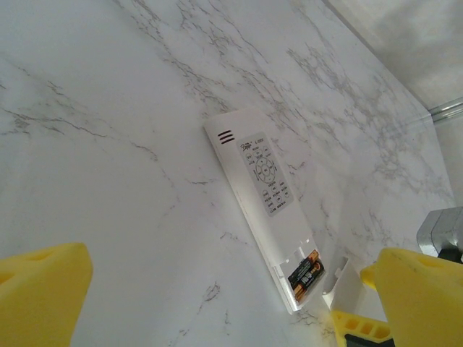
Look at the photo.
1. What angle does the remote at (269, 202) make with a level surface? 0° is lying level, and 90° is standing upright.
1°
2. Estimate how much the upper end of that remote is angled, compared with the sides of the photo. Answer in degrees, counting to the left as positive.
24
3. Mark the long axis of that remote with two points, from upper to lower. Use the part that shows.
(229, 110) and (314, 304)
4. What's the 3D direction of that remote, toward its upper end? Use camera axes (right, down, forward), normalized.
(-0.40, -0.92, -0.03)
